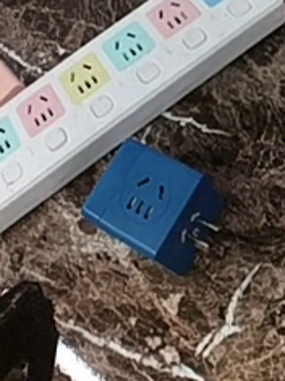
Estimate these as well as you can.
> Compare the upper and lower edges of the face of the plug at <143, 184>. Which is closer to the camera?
Lower
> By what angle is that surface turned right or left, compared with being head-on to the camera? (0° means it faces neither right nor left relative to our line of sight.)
21° left
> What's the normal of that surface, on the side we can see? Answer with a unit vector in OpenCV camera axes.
x=-0.34, y=-0.32, z=-0.88
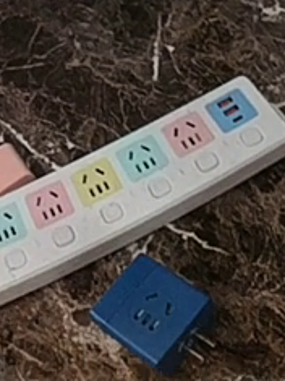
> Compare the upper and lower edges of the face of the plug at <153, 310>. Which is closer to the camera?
Lower
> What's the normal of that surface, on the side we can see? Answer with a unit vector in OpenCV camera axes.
x=-0.19, y=-0.44, z=-0.88
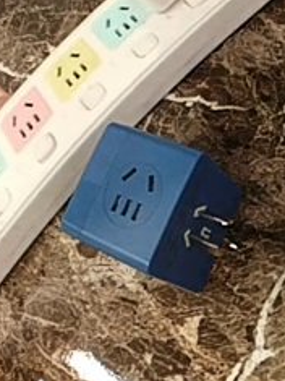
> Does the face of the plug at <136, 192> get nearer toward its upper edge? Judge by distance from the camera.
No
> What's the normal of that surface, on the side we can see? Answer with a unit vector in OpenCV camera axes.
x=-0.48, y=-0.33, z=-0.81
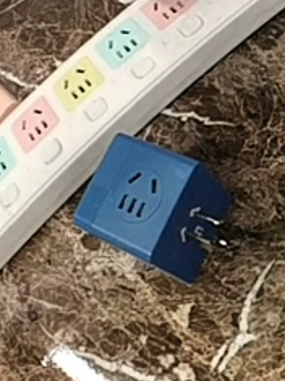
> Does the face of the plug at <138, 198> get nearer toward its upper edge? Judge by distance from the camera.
No
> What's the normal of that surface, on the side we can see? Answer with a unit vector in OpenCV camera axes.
x=-0.45, y=-0.35, z=-0.82
